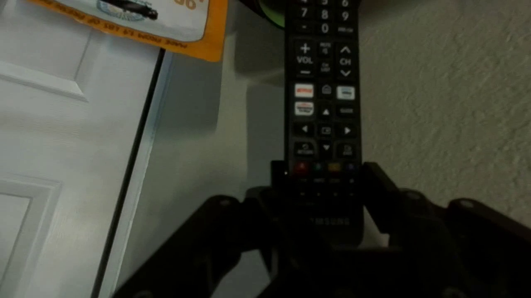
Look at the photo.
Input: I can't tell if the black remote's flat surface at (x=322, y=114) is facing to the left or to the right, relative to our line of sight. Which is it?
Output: right
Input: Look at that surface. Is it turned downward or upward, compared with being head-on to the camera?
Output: up
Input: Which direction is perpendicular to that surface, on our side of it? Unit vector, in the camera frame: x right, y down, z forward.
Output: x=0.14, y=-0.16, z=-0.98
